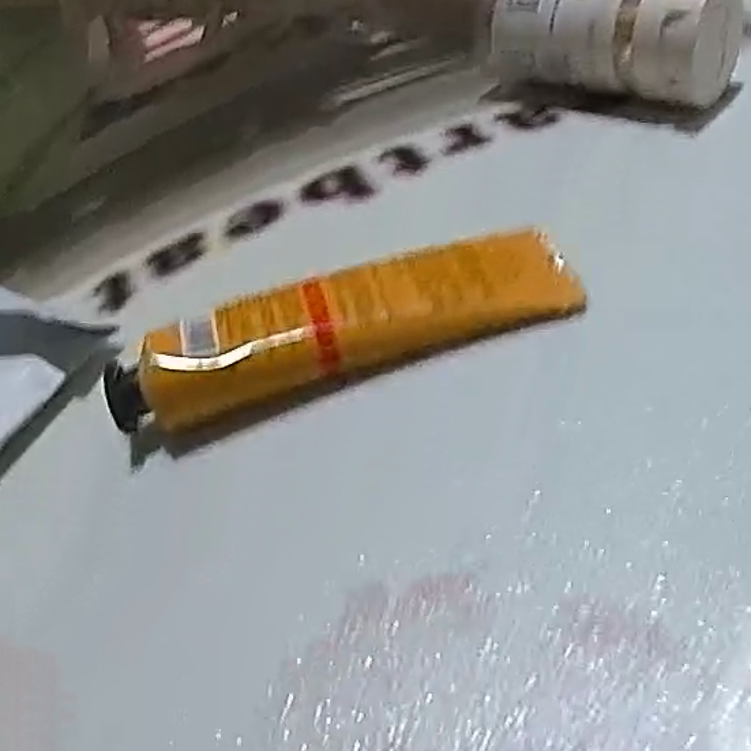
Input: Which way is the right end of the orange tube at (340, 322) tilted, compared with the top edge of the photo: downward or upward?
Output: Upward.
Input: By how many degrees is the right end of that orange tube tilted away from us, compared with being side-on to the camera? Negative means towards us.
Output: 6
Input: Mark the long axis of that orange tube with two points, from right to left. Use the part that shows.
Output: (578, 259) and (111, 410)
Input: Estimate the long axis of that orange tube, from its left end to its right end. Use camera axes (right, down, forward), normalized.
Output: x=0.95, y=-0.29, z=0.12
